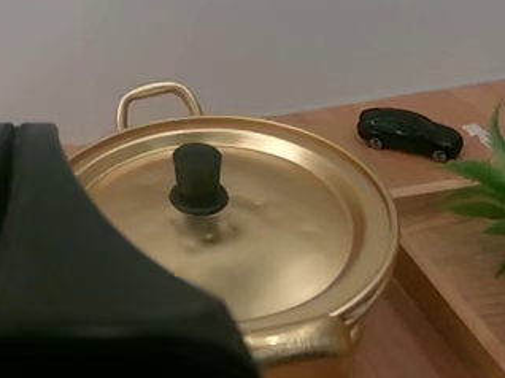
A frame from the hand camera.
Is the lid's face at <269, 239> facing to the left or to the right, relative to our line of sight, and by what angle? 6° right
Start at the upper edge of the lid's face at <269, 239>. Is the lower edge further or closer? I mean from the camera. closer
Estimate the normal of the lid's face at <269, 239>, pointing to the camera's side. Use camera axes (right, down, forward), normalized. [0.05, -0.82, -0.57]
